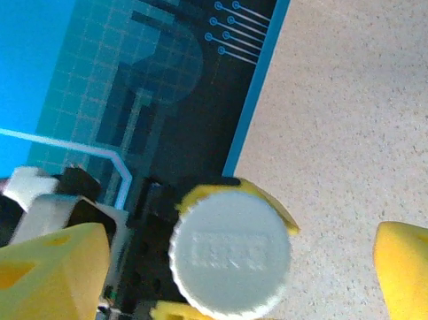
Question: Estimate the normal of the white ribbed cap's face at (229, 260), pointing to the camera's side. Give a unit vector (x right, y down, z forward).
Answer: (-0.15, -0.34, -0.93)

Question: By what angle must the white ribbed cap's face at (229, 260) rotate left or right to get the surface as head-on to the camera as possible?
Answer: turn it 6 deg right

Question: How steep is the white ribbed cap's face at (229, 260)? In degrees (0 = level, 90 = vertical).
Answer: 55 deg

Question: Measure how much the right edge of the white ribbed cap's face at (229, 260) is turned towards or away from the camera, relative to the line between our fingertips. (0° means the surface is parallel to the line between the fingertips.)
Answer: 4 deg towards

